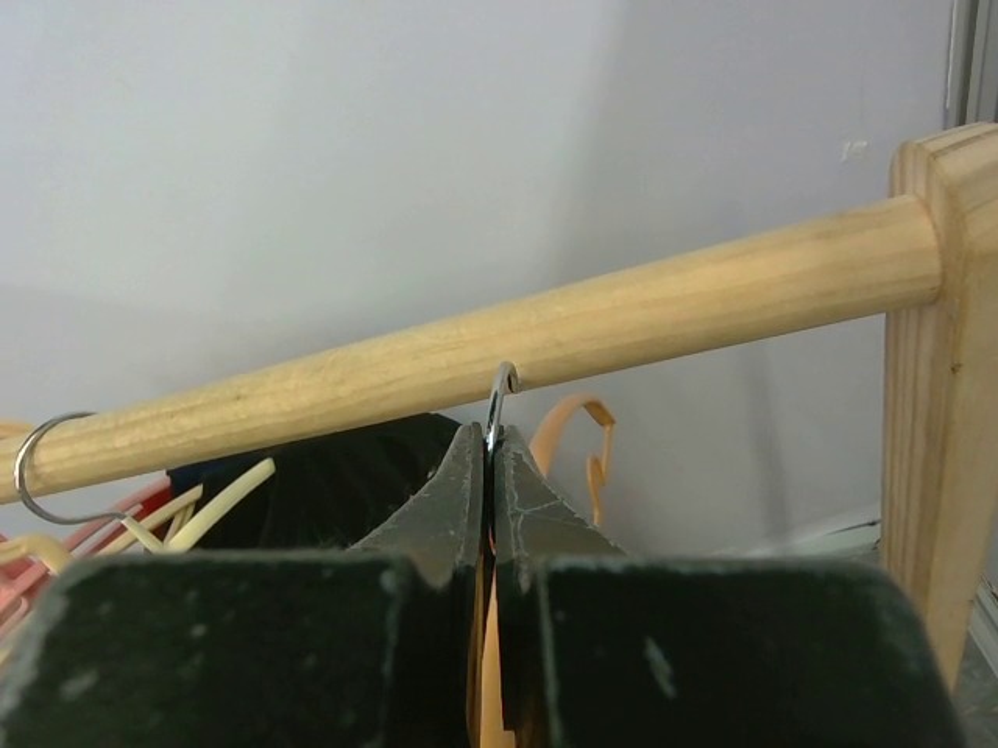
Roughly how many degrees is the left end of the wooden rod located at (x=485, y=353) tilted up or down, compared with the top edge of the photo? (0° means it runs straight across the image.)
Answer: 14 degrees down
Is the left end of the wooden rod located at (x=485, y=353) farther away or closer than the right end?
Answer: farther away
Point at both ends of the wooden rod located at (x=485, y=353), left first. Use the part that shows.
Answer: (x=23, y=466) and (x=937, y=243)
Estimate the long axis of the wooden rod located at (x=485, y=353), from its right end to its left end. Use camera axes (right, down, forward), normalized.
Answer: [-0.92, 0.21, 0.32]
